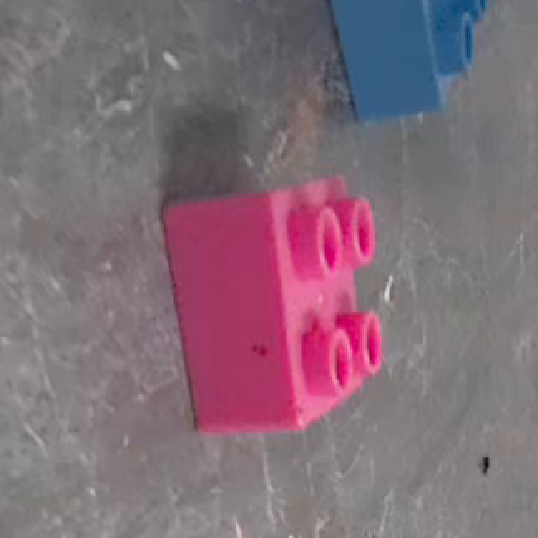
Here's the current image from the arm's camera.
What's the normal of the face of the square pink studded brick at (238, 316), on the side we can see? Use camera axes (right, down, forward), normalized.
[-0.35, 0.11, -0.93]
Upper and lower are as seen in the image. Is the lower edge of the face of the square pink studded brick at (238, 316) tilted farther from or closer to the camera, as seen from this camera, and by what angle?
9 degrees farther
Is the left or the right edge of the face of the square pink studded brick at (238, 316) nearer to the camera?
Right
